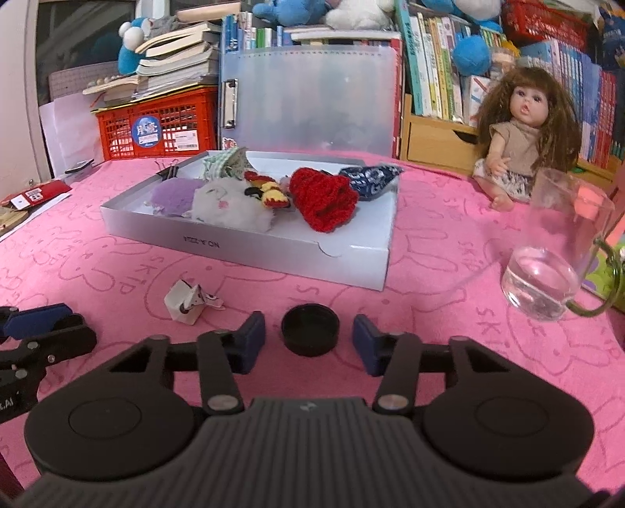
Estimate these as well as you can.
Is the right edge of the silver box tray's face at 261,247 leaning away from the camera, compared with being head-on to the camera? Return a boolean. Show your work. Normal (right, down, forward): (-0.29, 0.54, -0.79)
Result: false
